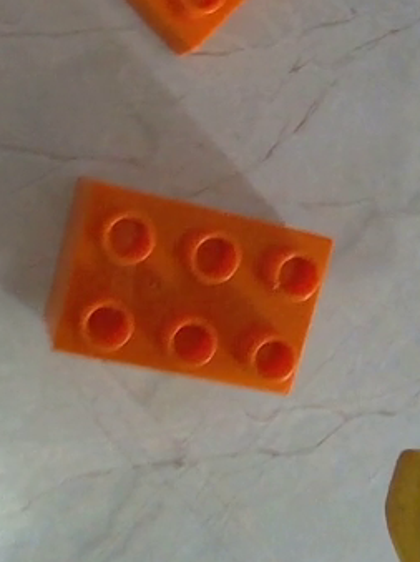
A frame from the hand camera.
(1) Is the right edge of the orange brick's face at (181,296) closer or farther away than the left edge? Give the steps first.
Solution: Normal (right, down, forward): (0.31, 0.19, -0.93)
Result: farther away
